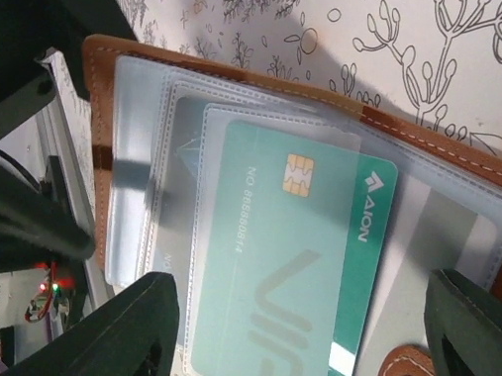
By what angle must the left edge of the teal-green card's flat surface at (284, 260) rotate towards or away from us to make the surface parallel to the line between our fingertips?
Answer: turn it towards us by 23°
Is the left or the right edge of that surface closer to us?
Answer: right
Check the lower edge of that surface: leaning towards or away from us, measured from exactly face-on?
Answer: away
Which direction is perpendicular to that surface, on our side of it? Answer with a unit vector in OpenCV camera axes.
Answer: x=-0.52, y=0.17, z=-0.83
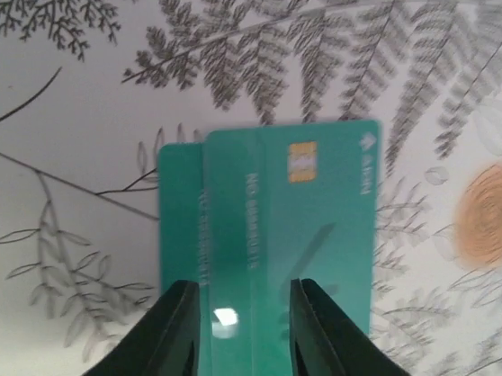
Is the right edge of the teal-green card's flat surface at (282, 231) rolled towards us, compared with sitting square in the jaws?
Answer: no
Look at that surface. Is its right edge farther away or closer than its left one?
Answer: farther away
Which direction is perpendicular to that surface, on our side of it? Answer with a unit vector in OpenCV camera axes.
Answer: x=0.38, y=0.24, z=-0.89
